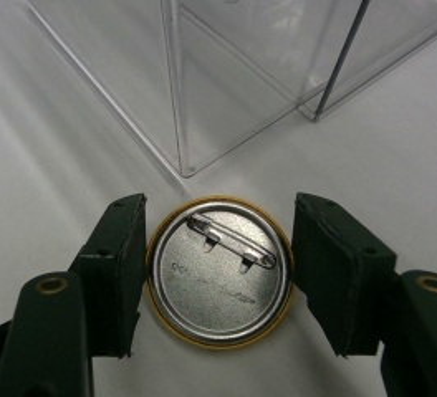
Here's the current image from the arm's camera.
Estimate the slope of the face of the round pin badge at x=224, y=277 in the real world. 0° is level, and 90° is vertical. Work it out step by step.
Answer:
Normal (right, down, forward): x=0.01, y=-0.38, z=-0.93
Up: x=0.03, y=-0.47, z=-0.88
Result: 6°
